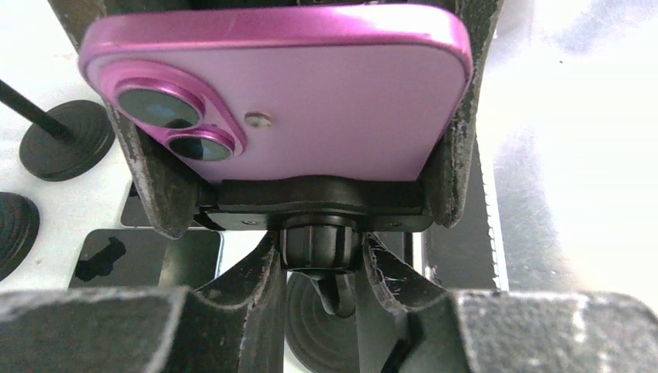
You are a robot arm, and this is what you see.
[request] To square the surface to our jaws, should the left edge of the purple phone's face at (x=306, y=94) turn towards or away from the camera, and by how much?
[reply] 0 deg
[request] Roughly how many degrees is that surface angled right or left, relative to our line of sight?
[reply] 3 deg left
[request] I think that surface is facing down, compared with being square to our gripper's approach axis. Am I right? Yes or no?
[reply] Yes
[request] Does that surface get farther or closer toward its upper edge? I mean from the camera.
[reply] Closer
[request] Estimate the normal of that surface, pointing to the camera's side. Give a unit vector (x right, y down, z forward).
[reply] (0.01, 0.93, -0.36)
